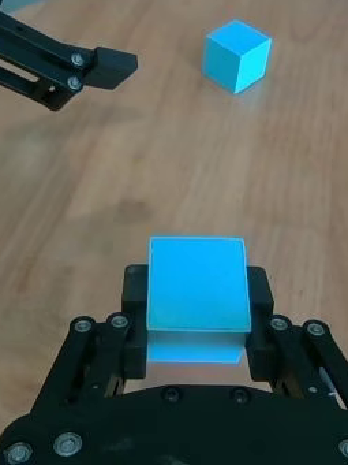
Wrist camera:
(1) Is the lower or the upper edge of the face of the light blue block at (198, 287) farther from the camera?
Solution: The upper edge
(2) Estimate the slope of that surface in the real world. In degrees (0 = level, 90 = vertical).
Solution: 5°
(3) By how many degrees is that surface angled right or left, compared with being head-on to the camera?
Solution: Right by 4°
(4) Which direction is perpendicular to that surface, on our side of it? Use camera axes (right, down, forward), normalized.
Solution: (0.03, -0.51, -0.86)
